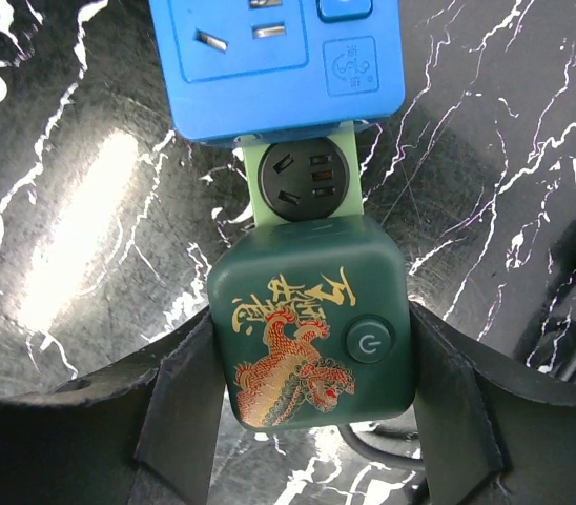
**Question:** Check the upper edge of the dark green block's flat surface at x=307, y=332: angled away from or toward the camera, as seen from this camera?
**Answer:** Toward

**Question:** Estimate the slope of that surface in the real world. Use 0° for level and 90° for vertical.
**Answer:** 9 degrees

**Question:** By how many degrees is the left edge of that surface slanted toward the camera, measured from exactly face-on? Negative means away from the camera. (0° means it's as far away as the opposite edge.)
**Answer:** -1

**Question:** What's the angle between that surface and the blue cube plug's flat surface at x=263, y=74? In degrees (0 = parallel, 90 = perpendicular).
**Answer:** 6 degrees

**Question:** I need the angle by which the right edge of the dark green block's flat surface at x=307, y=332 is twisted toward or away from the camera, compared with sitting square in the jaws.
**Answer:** 1 degree away

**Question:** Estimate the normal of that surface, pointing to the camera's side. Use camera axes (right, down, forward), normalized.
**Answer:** [-0.06, 0.10, -0.99]

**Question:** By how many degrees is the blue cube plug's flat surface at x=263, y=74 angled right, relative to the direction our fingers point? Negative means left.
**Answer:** 2

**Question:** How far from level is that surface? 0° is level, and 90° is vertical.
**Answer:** 5 degrees

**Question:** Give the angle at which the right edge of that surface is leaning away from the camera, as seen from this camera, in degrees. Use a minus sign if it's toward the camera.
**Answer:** -6

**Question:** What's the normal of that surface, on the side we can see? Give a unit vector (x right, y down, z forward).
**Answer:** [-0.05, 0.20, -0.98]

